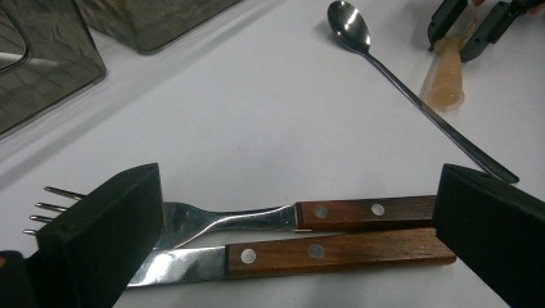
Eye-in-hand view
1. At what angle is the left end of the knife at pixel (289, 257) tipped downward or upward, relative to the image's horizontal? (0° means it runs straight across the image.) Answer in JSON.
{"direction": "down", "degrees": 5}
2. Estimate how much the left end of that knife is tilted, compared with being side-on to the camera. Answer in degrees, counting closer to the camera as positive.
7
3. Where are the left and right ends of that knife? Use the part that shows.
(130, 271) and (451, 241)
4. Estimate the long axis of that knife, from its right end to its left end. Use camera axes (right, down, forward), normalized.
[-1.00, 0.07, -0.07]
